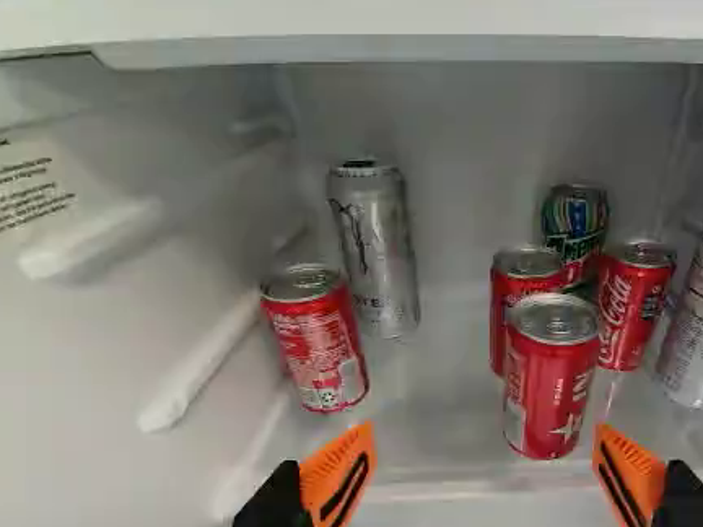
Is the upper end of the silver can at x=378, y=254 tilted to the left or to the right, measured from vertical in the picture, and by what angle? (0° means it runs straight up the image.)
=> left by 11°
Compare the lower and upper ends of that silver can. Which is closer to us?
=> upper
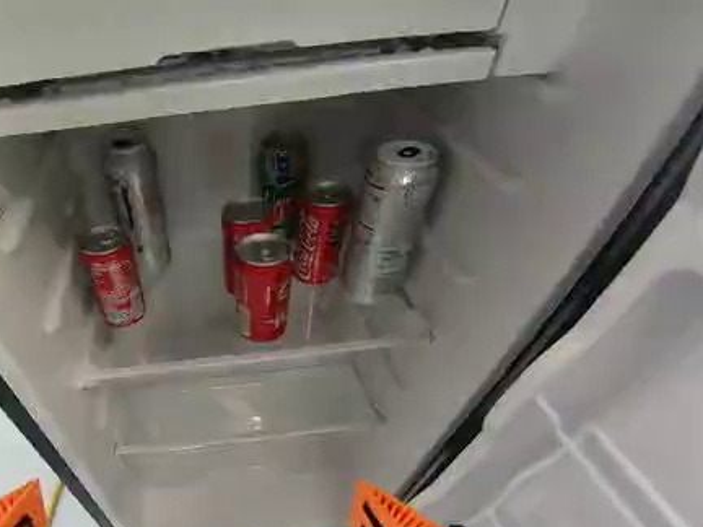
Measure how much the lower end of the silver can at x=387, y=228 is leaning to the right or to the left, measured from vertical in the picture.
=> left by 18°
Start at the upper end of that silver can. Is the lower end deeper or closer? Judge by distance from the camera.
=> deeper
